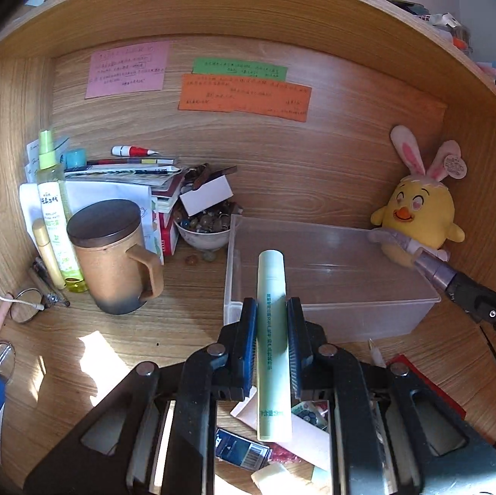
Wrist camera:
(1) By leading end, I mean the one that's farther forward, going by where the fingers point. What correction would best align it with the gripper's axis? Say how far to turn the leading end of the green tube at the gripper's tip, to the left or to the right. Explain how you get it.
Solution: Ends: upper (x=271, y=250); lower (x=275, y=441)
Axis, lower to upper (right, down, forward): x=0.05, y=-0.78, z=0.62
Fingers: x=0.09, y=-0.27, z=0.96
Result: Turn it 1 deg right.
